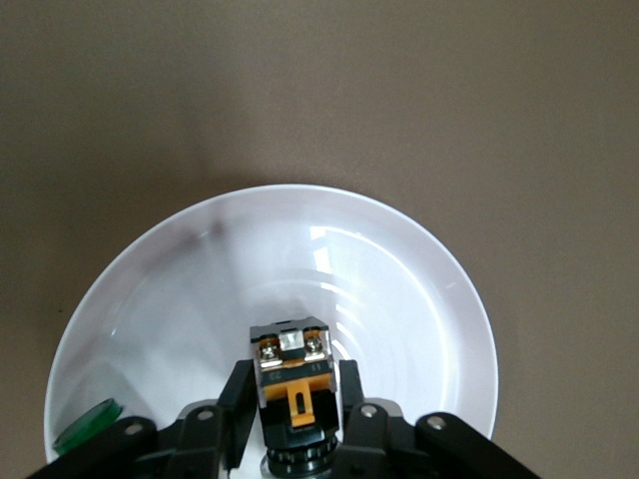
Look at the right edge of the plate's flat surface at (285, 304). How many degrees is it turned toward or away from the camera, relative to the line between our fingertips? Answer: 10° away
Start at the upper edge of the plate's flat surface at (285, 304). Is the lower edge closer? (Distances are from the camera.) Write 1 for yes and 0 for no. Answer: 0
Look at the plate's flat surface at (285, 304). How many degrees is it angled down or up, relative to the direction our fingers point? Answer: 0°
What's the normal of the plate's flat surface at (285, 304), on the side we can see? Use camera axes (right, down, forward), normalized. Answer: [0.18, 0.11, -0.98]
